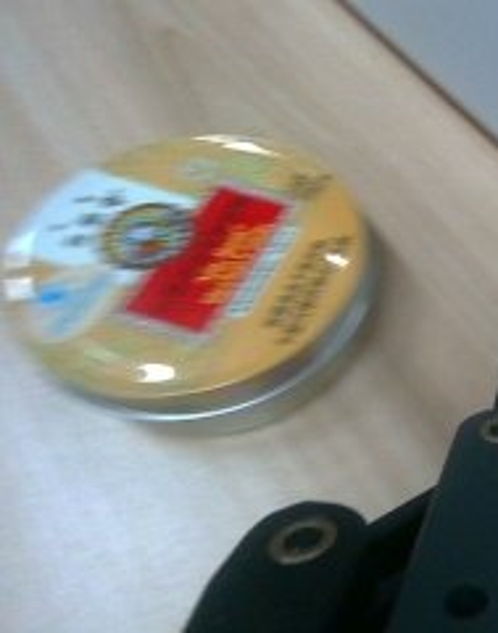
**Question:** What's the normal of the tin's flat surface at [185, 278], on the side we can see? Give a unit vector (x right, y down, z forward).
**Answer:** (-0.26, -0.47, -0.84)

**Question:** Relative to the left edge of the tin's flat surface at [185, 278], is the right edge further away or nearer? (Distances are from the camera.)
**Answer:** Nearer.

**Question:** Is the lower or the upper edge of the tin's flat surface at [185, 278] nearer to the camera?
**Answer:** The lower edge.

